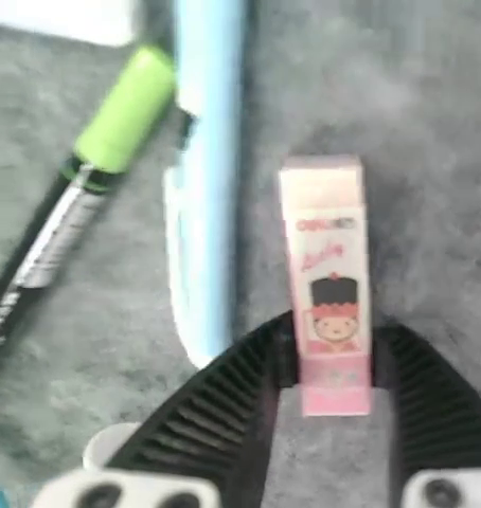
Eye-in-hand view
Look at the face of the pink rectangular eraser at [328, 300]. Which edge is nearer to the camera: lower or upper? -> Upper
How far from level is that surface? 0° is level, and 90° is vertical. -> 5 deg
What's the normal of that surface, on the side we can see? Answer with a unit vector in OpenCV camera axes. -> [-0.25, 0.48, -0.84]
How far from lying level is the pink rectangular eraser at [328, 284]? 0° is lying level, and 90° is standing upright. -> 5 deg
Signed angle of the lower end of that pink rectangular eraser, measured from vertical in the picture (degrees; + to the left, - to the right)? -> -4
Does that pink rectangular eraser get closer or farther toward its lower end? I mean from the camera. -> Farther
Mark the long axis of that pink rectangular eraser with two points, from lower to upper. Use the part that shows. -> [337, 416] and [319, 156]
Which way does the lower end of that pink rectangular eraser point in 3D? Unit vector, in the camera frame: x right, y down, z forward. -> [0.14, 0.88, 0.46]
